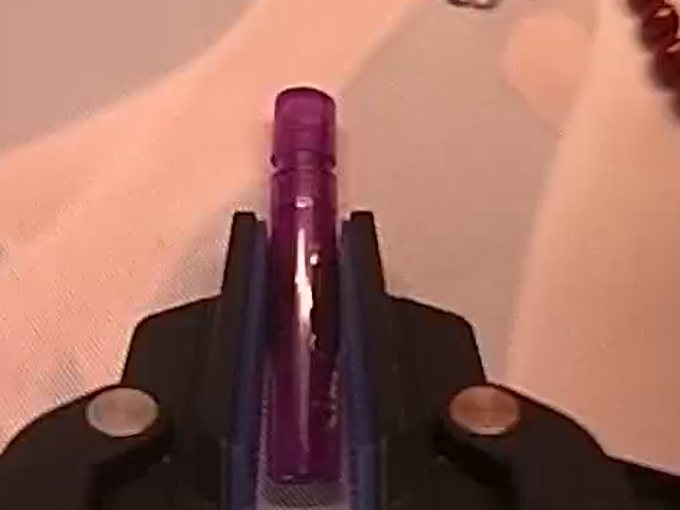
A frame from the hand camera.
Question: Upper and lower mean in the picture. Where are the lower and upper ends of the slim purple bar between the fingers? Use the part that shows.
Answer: x=301, y=486 and x=305, y=88

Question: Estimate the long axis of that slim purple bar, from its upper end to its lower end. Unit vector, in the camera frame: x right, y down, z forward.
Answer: [0.01, 0.94, -0.35]

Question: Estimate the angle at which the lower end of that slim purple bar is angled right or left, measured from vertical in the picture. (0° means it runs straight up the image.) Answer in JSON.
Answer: {"direction": "left", "degrees": 1}

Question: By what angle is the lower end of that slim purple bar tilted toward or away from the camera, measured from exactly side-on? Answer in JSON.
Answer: {"direction": "toward", "degrees": 19}

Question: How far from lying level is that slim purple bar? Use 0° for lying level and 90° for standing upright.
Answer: 2°

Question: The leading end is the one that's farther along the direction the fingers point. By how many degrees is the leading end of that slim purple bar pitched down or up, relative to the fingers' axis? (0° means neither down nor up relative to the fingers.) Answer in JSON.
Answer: {"direction": "up", "degrees": 39}

